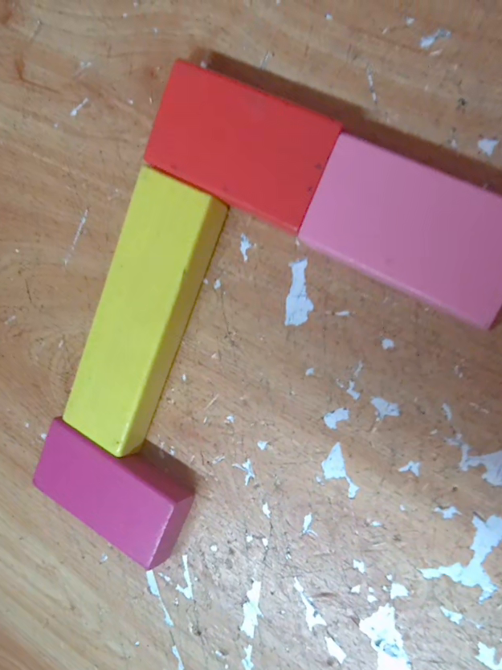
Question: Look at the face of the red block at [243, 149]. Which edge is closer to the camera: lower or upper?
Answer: Lower

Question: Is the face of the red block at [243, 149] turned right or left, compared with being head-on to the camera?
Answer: Left

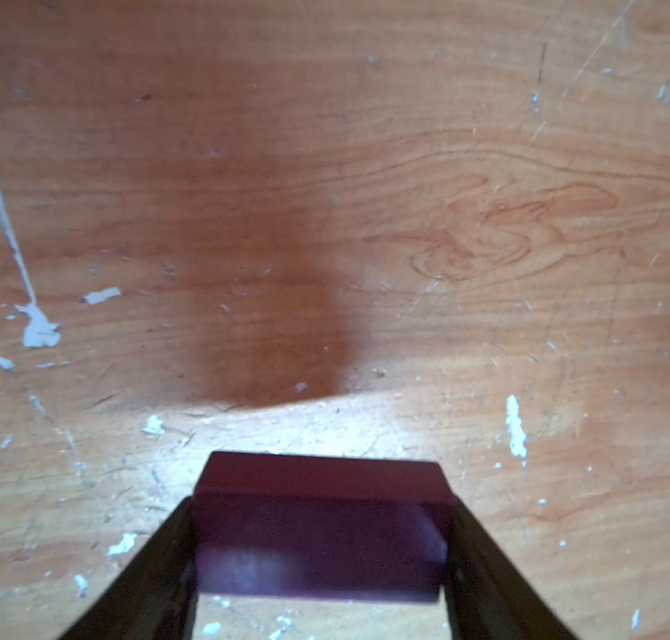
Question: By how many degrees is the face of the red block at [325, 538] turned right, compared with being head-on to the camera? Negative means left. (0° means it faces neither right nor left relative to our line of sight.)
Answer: 3

